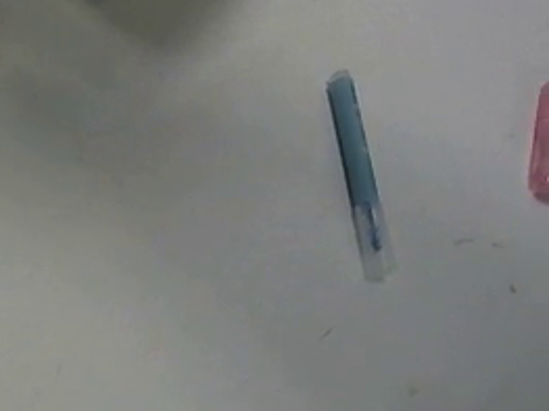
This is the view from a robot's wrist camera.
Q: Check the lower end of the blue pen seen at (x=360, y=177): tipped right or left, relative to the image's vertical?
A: right
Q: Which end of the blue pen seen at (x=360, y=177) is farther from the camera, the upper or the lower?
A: upper
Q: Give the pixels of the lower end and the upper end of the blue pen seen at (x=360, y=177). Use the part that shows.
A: (x=382, y=280) and (x=338, y=73)
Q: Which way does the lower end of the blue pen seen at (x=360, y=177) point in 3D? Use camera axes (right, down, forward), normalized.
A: (0.20, 0.91, -0.36)
